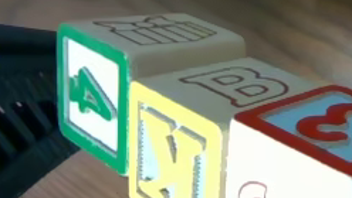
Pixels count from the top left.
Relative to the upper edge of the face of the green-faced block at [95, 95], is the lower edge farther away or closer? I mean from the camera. Farther away
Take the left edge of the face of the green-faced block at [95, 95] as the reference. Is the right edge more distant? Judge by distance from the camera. No
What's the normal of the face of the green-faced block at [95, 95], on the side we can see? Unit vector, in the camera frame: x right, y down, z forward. [-0.80, 0.17, -0.58]
